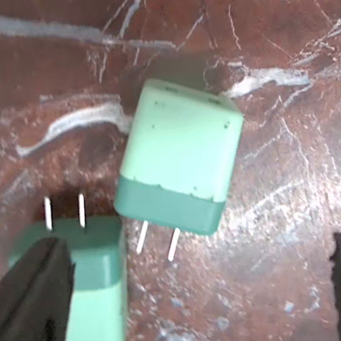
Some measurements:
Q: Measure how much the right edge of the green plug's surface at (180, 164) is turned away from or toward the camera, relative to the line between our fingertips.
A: away by 4 deg
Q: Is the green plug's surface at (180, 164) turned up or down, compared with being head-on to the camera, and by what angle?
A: down by 18 deg
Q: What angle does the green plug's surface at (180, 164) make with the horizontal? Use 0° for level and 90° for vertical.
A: 2 deg
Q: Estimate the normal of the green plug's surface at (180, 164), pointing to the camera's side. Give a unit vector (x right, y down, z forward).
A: [0.00, 0.32, -0.95]
